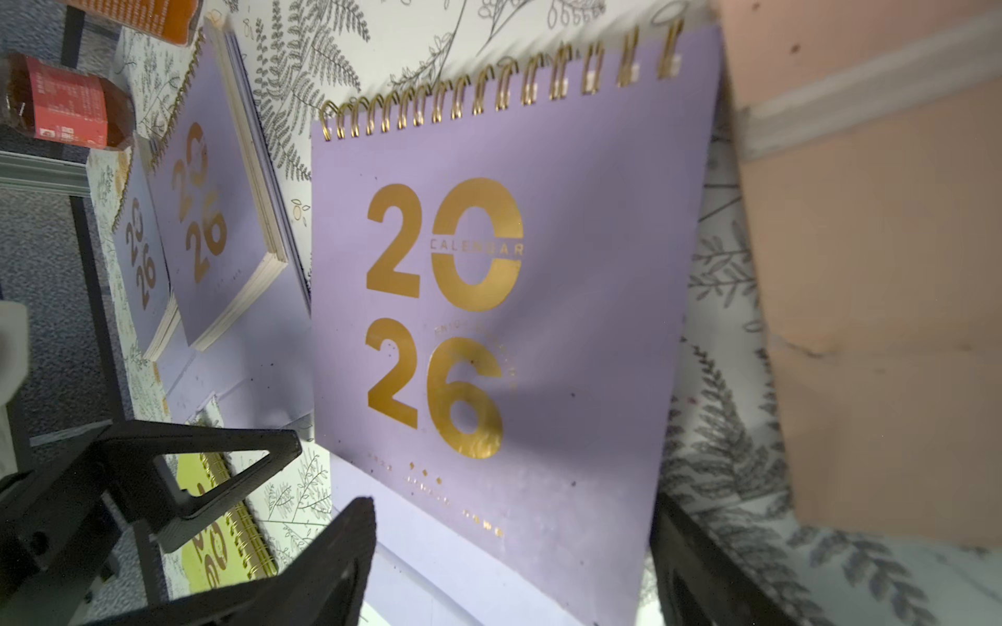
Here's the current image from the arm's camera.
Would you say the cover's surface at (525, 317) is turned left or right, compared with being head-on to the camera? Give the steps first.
Normal (right, down, forward): (-0.55, 0.10, -0.83)
Result: Left.
